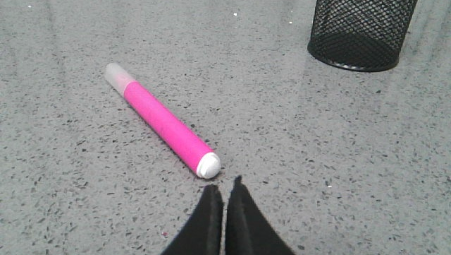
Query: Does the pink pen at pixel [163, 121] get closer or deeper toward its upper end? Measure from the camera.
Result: deeper
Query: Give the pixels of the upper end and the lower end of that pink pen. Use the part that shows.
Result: [107, 65] and [215, 175]
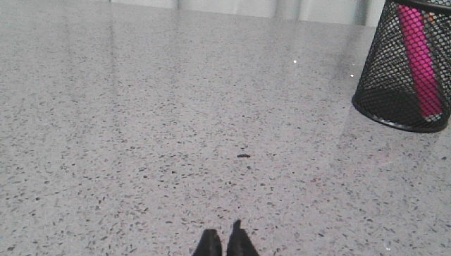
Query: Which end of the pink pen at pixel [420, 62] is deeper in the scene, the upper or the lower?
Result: lower
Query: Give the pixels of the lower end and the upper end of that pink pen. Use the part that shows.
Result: [432, 121] and [407, 2]
